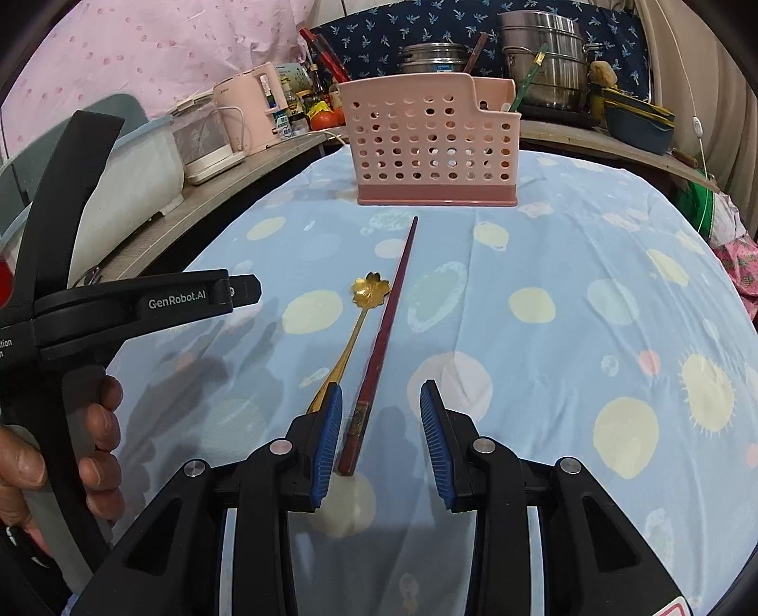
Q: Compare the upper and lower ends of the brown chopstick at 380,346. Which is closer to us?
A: lower
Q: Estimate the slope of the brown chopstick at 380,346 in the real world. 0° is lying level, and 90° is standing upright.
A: 1°
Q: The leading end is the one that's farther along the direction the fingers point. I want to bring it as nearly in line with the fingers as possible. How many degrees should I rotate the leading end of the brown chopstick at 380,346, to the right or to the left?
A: turn it left by 15°
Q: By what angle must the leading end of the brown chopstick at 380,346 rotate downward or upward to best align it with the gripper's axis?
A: turn it down by 33°
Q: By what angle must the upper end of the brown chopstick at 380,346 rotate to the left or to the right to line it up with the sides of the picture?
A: turn it left by 16°
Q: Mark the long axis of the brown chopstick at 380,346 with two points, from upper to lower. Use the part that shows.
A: 416,216 and 343,475
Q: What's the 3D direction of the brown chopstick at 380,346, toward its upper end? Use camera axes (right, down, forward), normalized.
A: (0.22, -0.70, 0.68)
